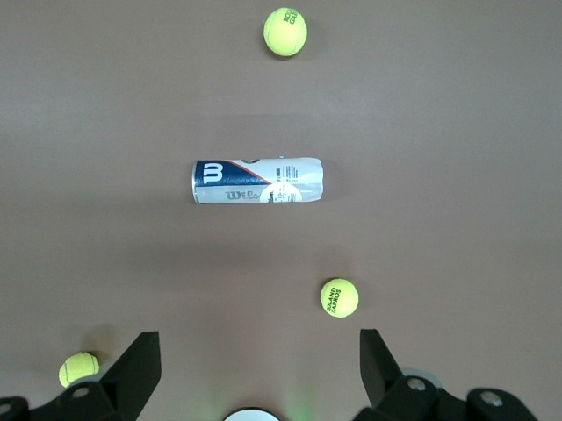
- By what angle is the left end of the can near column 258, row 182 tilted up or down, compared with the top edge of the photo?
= 1 degree down
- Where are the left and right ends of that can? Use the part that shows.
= column 191, row 183 and column 322, row 181
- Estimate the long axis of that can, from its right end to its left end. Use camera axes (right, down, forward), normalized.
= x=-1.00, y=0.02, z=-0.03
